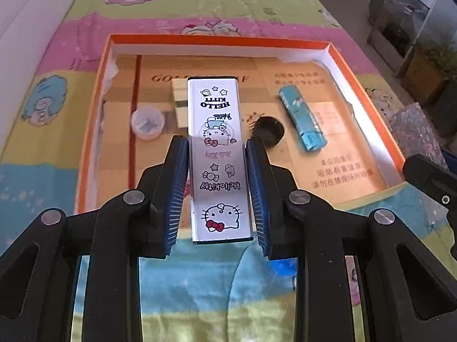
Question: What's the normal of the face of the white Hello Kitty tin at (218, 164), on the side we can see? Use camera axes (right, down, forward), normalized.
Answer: x=0.08, y=-0.19, z=-0.98

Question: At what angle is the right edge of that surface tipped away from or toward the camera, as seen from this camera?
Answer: 3 degrees away

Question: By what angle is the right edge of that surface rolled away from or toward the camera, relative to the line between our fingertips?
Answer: 2 degrees away

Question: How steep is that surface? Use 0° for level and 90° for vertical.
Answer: 19 degrees

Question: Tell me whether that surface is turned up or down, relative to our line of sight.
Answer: Up

